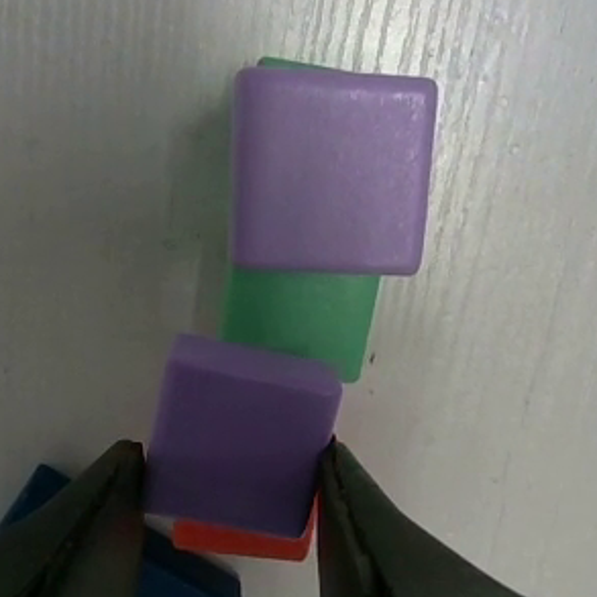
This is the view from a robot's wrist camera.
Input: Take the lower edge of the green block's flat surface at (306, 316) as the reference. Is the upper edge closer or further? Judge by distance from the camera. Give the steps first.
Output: Normal (right, down, forward): [0.10, 0.21, -0.97]
Result: Closer
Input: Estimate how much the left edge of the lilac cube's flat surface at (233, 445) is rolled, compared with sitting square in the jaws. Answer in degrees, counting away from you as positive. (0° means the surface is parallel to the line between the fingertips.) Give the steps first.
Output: Normal (right, down, forward): [0.06, 0.26, -0.96]
Line between the fingertips: [1.00, 0.01, 0.04]
Result: -2
